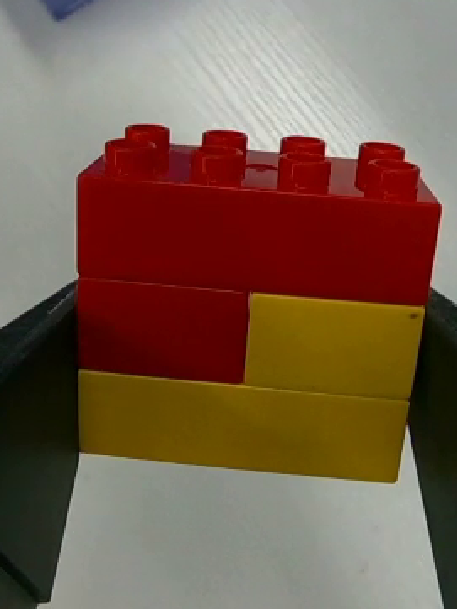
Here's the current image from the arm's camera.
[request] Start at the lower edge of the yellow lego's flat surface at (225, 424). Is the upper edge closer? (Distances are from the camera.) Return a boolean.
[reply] true
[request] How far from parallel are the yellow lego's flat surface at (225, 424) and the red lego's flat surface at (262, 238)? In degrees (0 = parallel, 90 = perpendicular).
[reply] 1 deg
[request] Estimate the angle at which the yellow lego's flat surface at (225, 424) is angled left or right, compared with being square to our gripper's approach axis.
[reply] left by 2 deg
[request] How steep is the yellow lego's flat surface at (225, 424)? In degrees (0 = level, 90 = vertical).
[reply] 32 deg
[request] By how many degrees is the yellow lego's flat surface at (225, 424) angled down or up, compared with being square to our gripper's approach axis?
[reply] up by 33 deg
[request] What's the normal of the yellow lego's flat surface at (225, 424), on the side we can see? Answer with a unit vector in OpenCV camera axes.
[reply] (-0.06, 0.42, -0.90)
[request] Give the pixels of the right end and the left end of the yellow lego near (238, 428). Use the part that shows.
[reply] (406, 444) and (73, 412)
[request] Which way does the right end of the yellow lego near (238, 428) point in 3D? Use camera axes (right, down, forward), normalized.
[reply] (1.00, 0.09, -0.02)
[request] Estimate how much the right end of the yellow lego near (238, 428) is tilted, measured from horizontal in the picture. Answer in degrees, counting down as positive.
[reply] 5
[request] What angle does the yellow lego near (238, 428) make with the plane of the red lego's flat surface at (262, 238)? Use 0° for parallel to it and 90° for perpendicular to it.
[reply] 1 deg
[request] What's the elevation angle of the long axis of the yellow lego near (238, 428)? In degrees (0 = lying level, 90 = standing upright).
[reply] 5 deg
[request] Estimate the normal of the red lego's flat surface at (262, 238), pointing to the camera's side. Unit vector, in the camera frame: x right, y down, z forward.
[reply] (-0.08, 0.41, -0.91)
